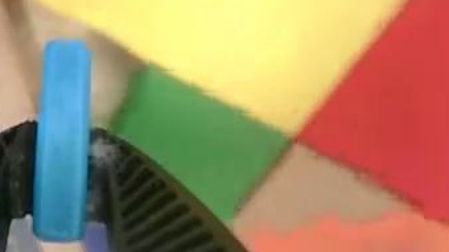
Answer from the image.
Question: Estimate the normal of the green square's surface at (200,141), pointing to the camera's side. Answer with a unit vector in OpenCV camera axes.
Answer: x=0.19, y=0.53, z=-0.83

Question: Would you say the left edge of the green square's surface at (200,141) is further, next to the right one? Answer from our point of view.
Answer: no

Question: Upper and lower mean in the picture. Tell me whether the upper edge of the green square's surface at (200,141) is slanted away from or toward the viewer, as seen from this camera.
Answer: toward

